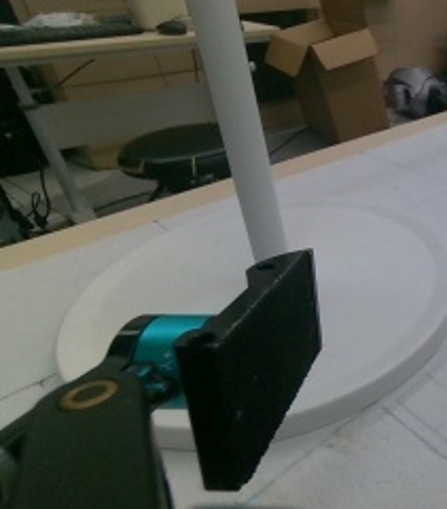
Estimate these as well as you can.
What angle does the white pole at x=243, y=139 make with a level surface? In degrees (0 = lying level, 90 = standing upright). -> 88 degrees
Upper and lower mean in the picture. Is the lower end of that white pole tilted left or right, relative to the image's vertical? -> right
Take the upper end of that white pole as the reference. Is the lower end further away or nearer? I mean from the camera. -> further away
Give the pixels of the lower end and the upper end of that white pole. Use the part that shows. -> x=273, y=258 and x=209, y=0
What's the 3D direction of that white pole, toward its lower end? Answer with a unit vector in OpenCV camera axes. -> [0.24, 0.86, 0.45]
